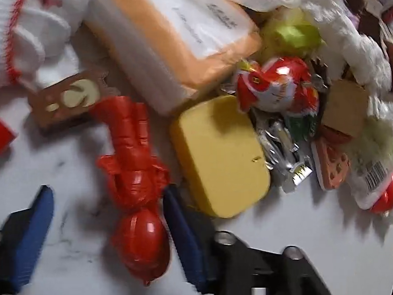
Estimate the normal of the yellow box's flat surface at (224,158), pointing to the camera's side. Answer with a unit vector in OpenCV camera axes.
x=0.43, y=-0.12, z=-0.89
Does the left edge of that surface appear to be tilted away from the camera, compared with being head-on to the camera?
No
